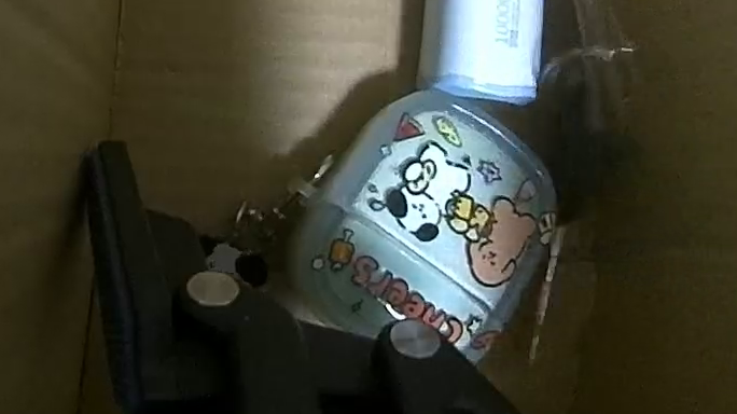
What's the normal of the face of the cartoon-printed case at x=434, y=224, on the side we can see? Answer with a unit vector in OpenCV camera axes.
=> (0.24, -0.02, -0.97)
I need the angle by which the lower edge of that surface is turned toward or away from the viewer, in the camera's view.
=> 0 degrees
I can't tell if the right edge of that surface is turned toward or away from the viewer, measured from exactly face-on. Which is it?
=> away from the viewer
